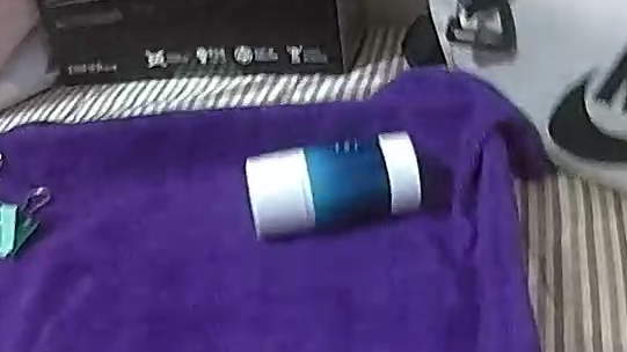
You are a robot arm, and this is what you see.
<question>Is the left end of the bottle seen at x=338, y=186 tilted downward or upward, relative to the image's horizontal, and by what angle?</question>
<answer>downward by 12 degrees</answer>
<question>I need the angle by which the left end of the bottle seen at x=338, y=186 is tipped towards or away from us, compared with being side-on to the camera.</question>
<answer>towards us by 5 degrees</answer>
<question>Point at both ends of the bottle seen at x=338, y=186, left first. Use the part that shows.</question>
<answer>x=248, y=206 and x=428, y=168</answer>
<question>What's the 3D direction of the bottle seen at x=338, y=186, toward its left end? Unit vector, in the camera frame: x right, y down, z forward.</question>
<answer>x=-0.98, y=0.22, z=-0.05</answer>
